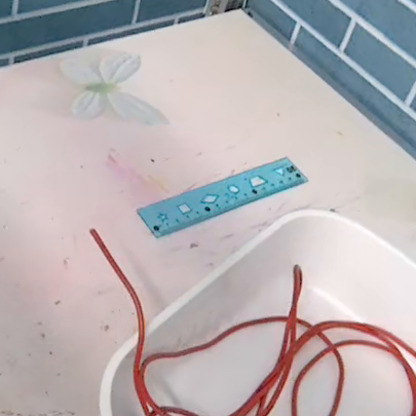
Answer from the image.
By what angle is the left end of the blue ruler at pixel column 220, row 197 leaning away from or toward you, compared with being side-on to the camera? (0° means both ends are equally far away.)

37 deg toward

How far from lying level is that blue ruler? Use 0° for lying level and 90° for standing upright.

0 deg

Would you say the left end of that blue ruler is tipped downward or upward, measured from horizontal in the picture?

Down

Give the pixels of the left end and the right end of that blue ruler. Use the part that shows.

column 142, row 226 and column 302, row 167

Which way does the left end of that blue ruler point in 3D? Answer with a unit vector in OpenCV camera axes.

(-0.77, 0.27, -0.57)

